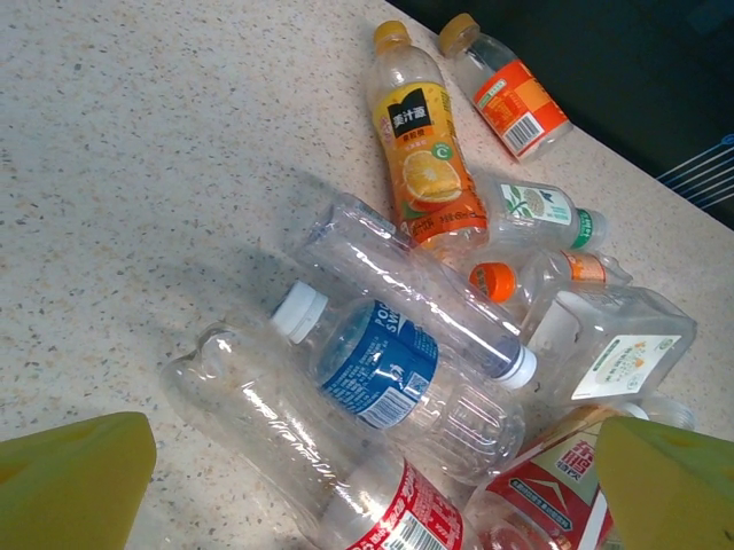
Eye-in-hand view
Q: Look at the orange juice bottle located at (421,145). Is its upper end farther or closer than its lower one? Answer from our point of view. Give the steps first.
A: Ends: upper (385,22); lower (453,255)
Axis, lower to upper (right, down, forward): (-0.20, -0.93, 0.30)
Result: Farther.
